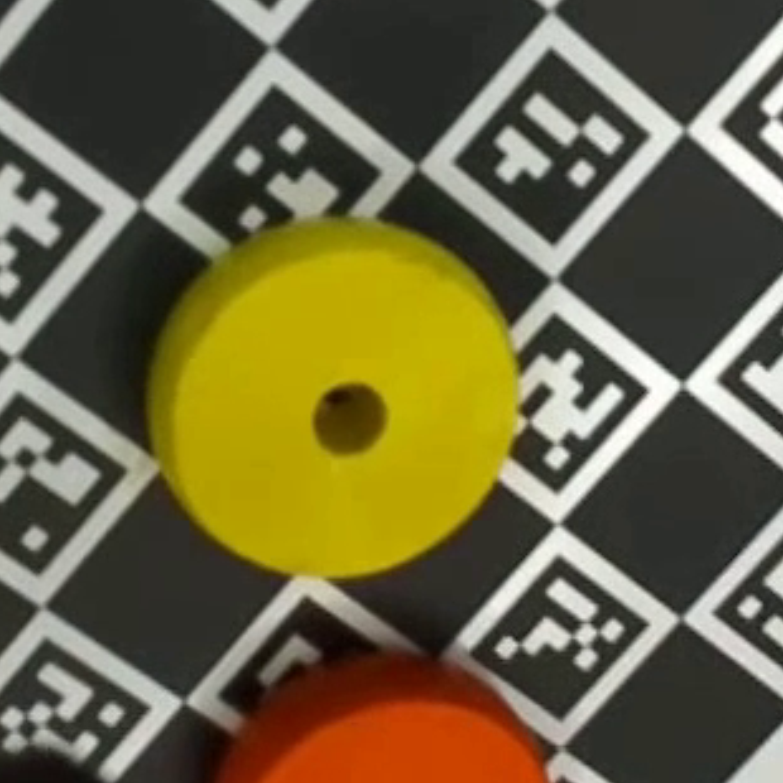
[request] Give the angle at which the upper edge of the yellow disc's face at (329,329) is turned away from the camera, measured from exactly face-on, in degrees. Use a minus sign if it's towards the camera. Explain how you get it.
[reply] Normal (right, down, forward): x=0.28, y=0.37, z=-0.88
Result: -21
